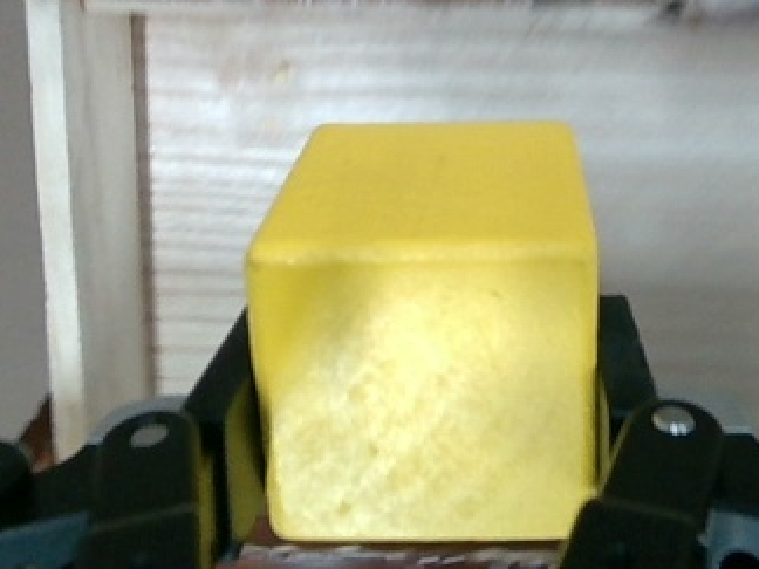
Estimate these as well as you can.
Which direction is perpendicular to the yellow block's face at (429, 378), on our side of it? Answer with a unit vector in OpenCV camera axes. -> x=-0.14, y=0.43, z=-0.89
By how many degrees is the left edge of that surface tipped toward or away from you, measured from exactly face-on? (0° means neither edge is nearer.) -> 6° away.
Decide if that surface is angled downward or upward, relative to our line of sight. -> Down.
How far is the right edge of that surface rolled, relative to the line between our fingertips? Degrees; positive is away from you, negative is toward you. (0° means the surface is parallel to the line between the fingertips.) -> -2
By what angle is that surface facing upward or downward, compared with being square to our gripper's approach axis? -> 2° down.
